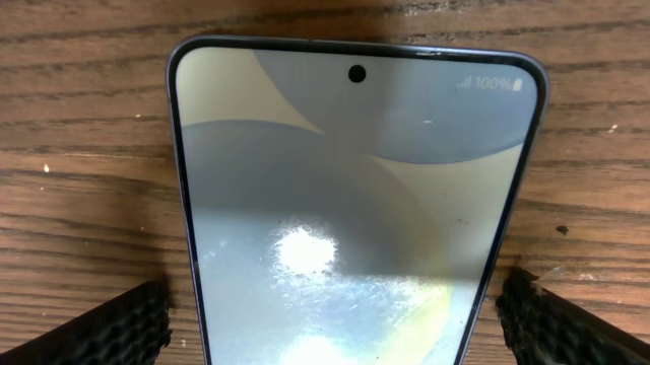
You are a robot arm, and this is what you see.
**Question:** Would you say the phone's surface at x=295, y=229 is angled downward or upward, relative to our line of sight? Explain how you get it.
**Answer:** Normal (right, down, forward): [-0.03, 0.41, -0.91]
Result: down

